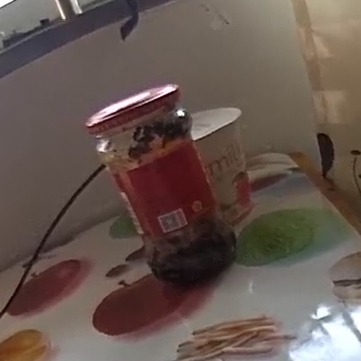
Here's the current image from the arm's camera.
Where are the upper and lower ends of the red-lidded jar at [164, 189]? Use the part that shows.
[125, 98] and [205, 281]
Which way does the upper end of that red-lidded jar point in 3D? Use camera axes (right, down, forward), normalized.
[-0.37, -0.89, -0.26]
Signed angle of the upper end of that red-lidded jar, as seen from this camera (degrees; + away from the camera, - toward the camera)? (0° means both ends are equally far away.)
-16
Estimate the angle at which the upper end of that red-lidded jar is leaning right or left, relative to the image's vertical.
24° left.
